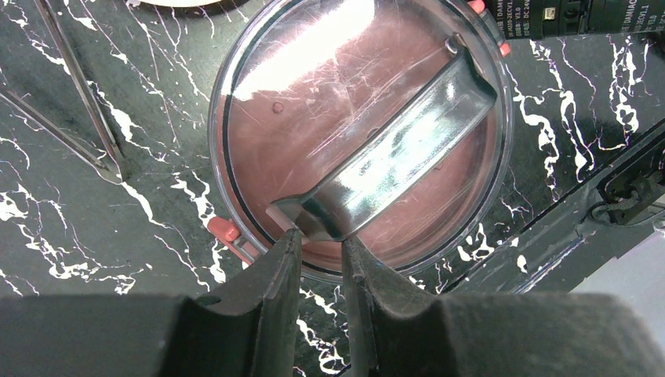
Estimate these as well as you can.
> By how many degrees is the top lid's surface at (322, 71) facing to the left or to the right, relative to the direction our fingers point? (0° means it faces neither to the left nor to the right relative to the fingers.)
14 deg right.
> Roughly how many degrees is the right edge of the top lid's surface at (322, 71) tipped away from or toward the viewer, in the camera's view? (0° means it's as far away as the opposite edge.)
10 deg away.
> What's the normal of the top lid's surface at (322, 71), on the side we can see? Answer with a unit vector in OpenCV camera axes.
[0.20, 0.18, -0.96]
